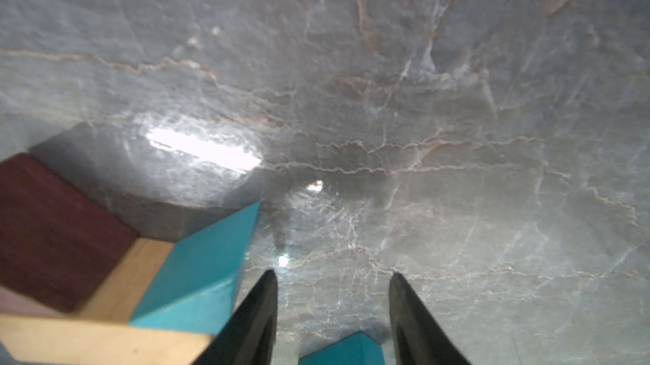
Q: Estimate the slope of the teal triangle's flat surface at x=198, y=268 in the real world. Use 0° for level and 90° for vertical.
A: 87 deg
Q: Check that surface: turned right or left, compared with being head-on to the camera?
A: left
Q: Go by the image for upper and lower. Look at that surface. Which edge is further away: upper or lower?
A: upper
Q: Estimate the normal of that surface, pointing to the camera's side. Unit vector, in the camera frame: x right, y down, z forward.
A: (-0.41, -0.70, -0.59)
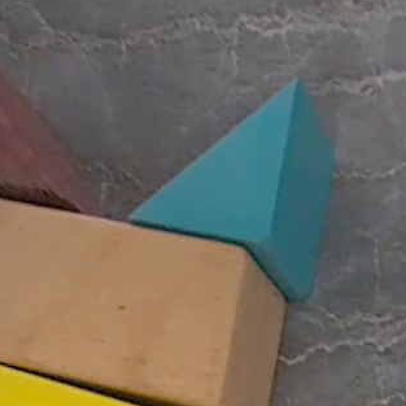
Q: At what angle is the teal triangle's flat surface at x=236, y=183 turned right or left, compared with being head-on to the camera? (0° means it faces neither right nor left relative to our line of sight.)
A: left by 19 deg
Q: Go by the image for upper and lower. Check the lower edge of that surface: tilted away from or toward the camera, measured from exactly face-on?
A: toward
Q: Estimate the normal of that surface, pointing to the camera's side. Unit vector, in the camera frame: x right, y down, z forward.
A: (-0.33, -0.36, -0.87)
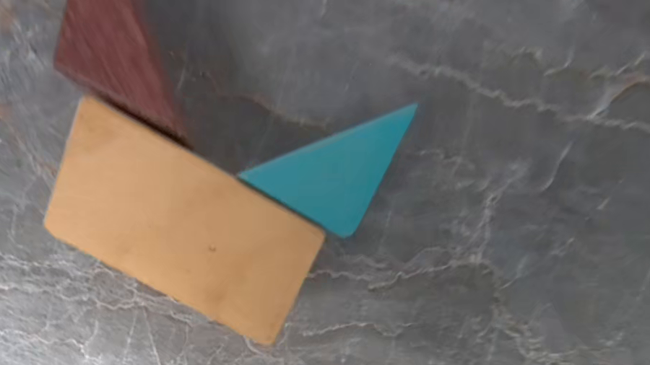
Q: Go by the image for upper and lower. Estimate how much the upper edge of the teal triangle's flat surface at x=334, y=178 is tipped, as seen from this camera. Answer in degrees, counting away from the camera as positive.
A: -1
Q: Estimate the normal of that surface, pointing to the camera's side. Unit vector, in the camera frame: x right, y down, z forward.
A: (0.18, 0.02, -0.98)
